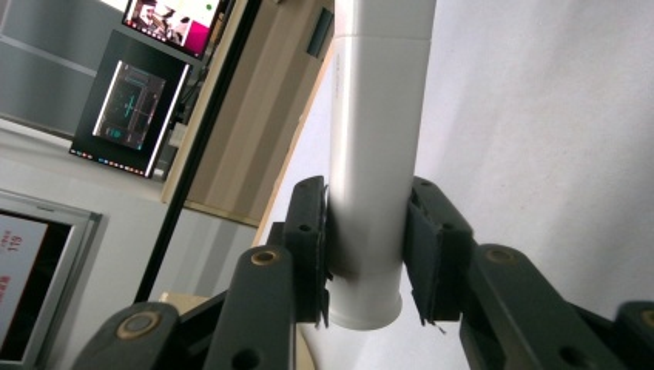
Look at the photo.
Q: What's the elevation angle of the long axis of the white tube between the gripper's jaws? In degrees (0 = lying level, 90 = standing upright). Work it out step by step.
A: Ends: upper (x=386, y=0); lower (x=359, y=329)
Axis, lower to upper (right, down, forward): [0.04, -0.95, -0.29]
Up: [-0.84, -0.32, -0.43]
Result: 23°
